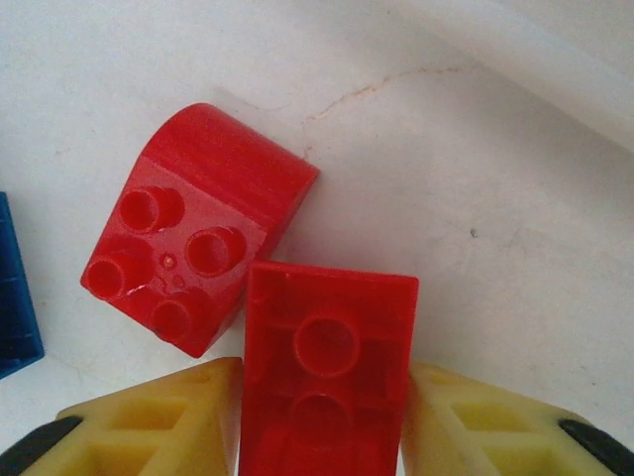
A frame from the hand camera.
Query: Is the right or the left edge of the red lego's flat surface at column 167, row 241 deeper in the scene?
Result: left
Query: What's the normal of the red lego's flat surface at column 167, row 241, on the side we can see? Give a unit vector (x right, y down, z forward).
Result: [-0.11, 0.10, -0.99]
